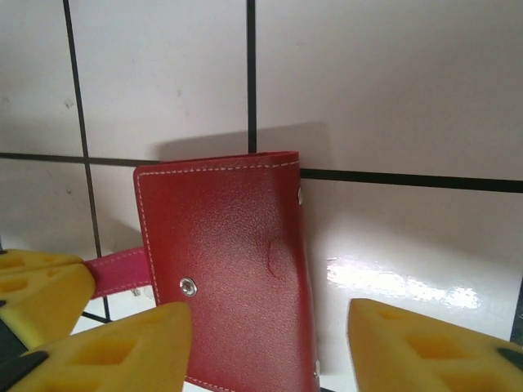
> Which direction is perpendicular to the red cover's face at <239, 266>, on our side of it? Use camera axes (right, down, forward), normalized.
[-0.40, 0.21, -0.89]
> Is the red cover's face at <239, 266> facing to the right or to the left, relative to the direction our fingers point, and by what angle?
To the left by 23 degrees
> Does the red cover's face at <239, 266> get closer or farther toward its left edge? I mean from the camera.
Farther
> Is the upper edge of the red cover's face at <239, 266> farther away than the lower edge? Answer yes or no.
No
